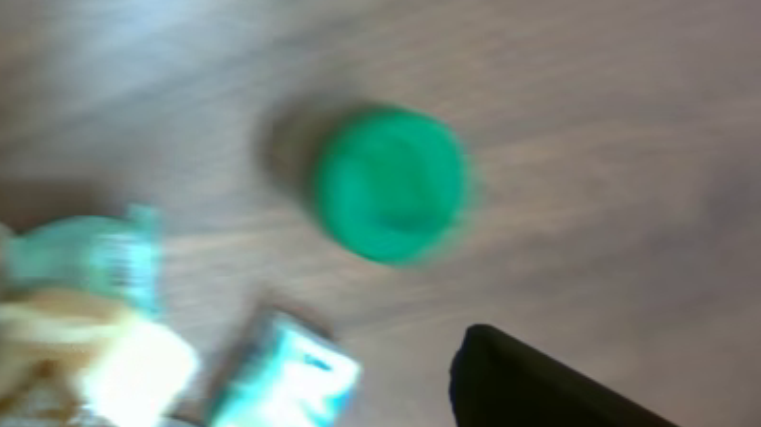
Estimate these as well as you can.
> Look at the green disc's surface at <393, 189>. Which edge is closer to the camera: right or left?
left
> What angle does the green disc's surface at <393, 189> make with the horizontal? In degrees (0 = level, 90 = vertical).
2 degrees
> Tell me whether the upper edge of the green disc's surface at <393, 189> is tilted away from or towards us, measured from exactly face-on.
towards
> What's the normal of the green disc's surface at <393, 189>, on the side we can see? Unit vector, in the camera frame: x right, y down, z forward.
(0.46, 0.29, -0.84)
